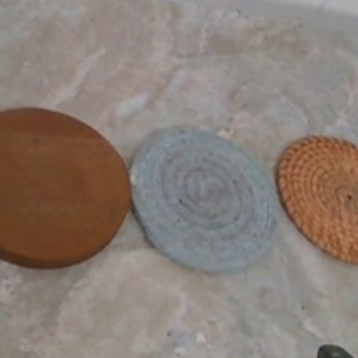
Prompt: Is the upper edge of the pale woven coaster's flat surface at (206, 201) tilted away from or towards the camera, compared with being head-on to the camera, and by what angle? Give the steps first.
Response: Normal (right, down, forward): (0.34, -0.56, -0.76)
Result: away by 35°

